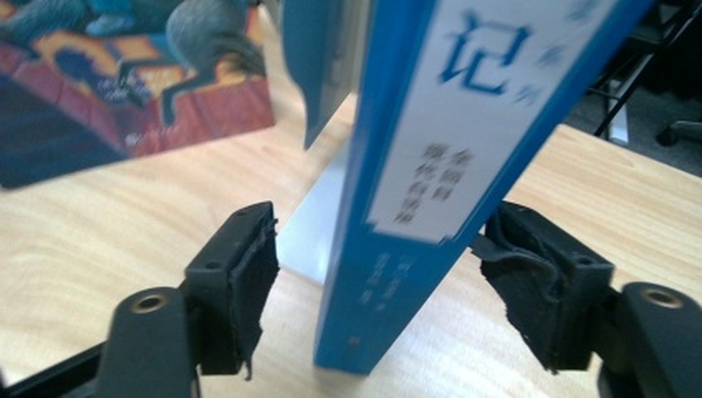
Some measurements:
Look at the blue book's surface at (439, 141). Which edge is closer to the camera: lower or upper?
Upper
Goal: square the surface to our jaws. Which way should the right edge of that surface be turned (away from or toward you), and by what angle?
Turn it 6° away from me
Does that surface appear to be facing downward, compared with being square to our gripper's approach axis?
Yes
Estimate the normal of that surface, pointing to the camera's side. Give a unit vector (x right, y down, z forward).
(-0.09, 0.75, -0.65)
